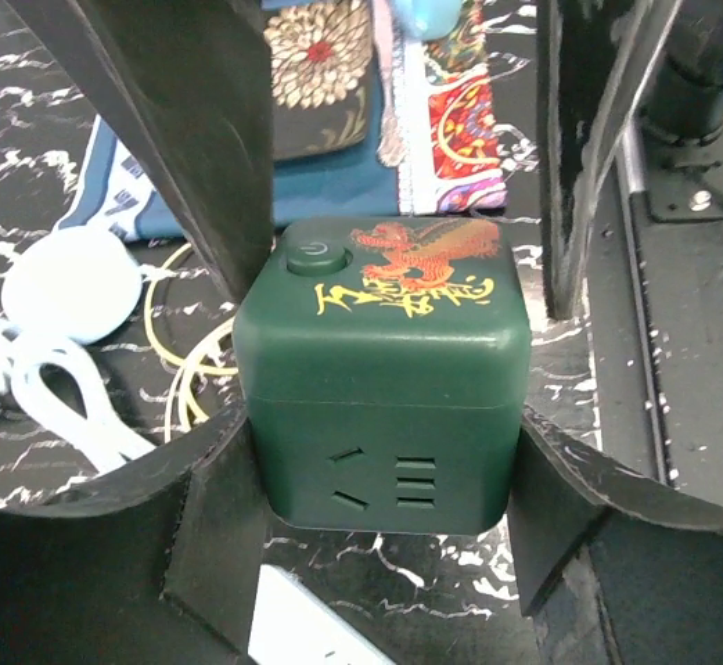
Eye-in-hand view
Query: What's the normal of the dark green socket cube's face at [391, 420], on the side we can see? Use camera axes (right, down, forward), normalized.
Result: [-0.13, 0.54, -0.83]
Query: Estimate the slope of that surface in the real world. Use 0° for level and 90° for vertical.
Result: 56°.
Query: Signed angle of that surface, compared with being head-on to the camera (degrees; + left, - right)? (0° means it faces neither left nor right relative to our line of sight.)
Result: 6
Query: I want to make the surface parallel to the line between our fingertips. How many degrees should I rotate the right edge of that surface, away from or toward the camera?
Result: Turn it away from the camera by 4°.
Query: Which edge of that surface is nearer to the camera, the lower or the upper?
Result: Upper.
